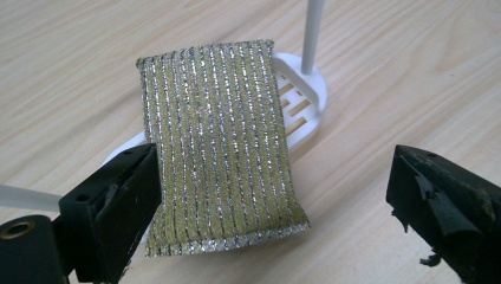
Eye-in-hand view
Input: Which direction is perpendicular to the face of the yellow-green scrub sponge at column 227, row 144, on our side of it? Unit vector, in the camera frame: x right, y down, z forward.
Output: x=-0.05, y=-0.26, z=-0.96
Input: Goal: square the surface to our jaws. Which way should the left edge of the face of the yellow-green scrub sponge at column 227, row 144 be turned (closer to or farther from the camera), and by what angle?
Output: turn it 3 degrees closer to the camera
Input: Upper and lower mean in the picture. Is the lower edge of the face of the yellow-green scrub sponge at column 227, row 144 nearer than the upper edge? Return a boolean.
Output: true
